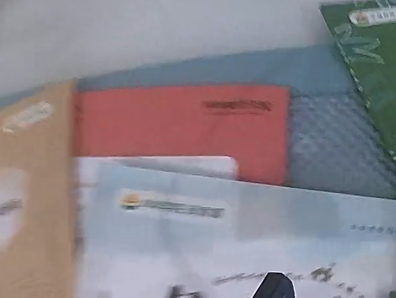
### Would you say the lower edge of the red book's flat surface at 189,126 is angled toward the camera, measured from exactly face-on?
yes

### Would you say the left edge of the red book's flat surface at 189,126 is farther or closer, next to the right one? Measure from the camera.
farther

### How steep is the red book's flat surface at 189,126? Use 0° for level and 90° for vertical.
1°

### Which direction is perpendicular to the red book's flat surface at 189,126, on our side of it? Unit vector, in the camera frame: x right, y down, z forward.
[-0.20, -0.49, -0.85]

